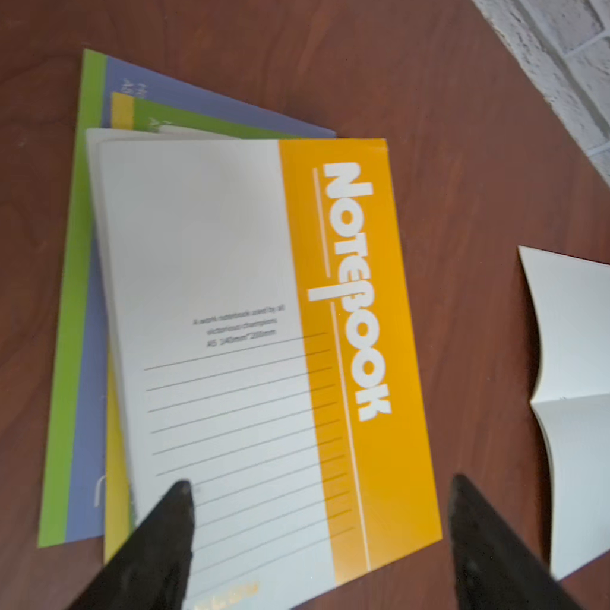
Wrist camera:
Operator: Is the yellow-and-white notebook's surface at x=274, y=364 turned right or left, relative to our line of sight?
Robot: Right
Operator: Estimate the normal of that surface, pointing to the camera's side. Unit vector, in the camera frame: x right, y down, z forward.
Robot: x=0.42, y=-0.03, z=-0.91
